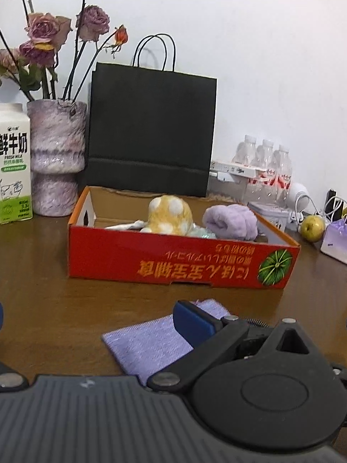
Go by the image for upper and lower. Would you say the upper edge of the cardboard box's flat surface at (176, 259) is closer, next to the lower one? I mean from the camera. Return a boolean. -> True
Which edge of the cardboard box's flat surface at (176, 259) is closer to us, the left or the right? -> The left edge.
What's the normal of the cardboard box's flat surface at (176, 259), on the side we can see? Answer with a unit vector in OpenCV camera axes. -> (0.20, 0.40, -0.89)
